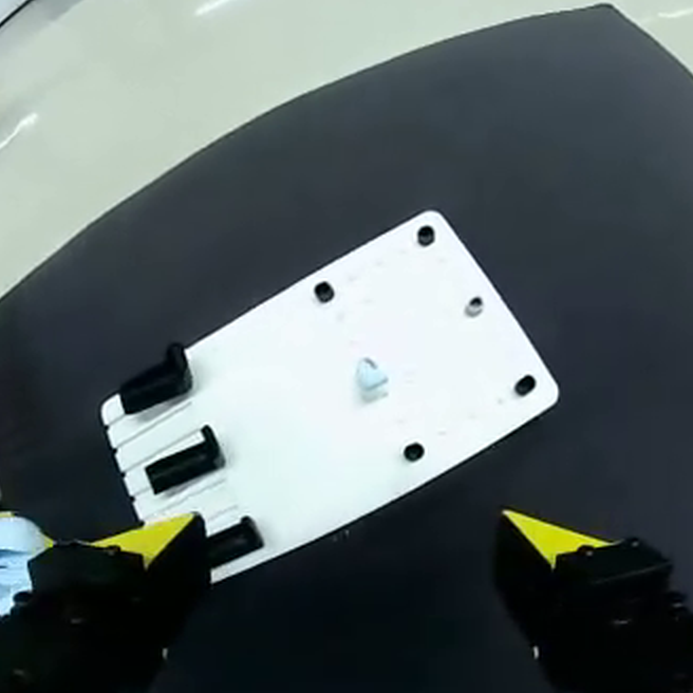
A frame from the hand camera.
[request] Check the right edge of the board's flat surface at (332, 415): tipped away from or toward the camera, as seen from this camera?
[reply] Toward.
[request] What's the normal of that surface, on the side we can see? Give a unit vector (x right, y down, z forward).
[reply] [-0.17, -0.26, -0.95]
